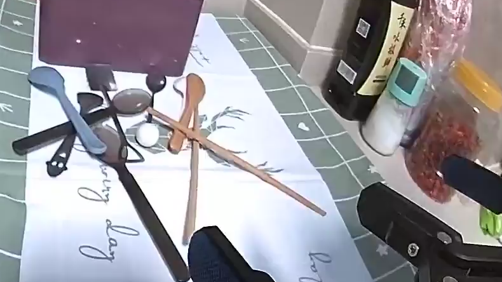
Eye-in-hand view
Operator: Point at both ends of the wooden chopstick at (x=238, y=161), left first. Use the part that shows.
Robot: (x=147, y=110) and (x=326, y=214)
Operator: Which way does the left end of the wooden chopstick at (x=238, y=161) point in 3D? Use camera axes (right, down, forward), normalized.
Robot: [-0.88, -0.47, -0.05]
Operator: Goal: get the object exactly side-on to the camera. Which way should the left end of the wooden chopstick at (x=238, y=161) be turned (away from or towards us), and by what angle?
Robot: turn it away from us by 3°
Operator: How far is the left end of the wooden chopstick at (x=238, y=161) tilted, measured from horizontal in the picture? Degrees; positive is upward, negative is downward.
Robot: 30
